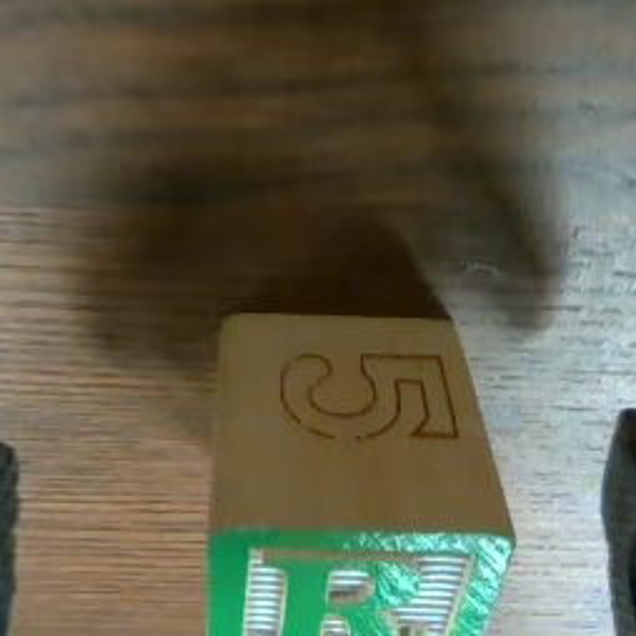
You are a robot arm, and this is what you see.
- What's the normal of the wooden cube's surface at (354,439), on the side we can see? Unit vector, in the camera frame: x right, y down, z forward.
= x=0.08, y=-0.72, z=-0.69
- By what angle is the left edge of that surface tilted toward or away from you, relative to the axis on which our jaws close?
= 2 degrees toward
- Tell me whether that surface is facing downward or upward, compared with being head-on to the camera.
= up
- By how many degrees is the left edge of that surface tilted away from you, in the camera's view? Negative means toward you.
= -8
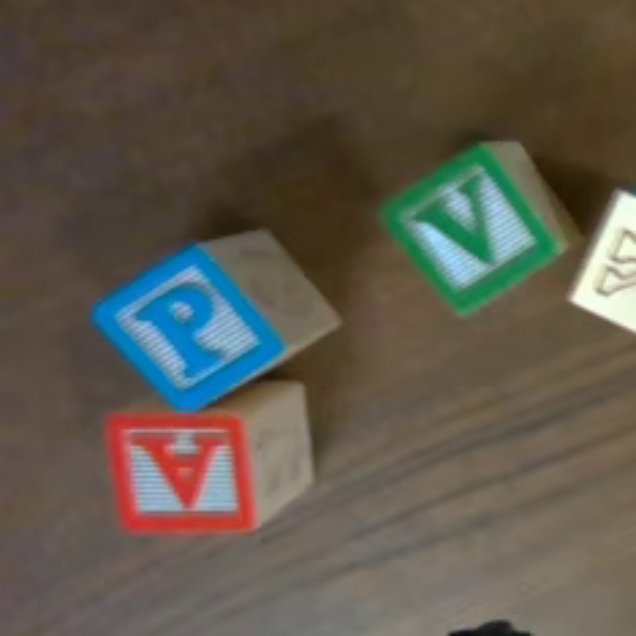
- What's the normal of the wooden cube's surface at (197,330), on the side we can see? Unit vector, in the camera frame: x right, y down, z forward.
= x=-0.43, y=0.19, z=-0.88
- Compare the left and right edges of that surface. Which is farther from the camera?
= left
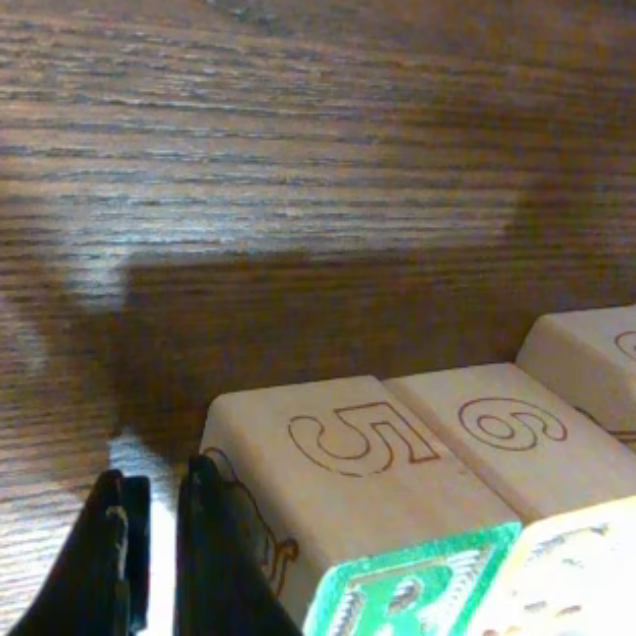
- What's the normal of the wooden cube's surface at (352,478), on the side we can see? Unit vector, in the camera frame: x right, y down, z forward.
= x=0.23, y=-0.84, z=-0.49
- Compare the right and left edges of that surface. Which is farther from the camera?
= right
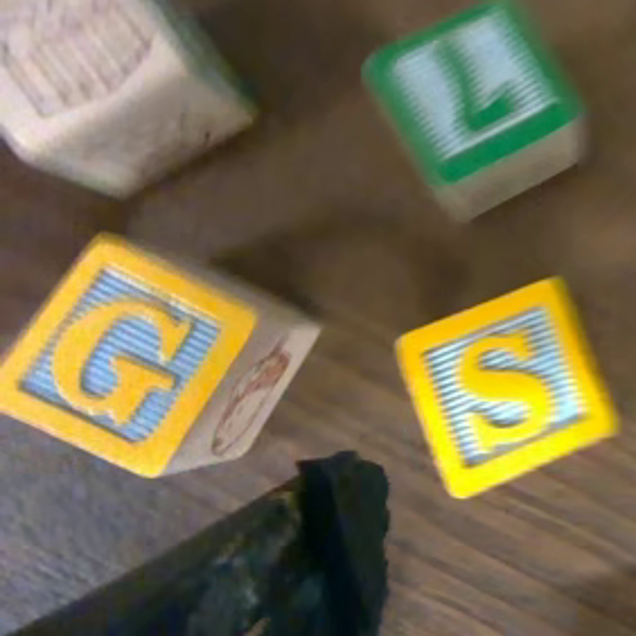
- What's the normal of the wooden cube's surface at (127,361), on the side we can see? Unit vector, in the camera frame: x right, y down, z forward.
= x=-0.31, y=-0.11, z=-0.95
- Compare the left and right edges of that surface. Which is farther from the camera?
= left
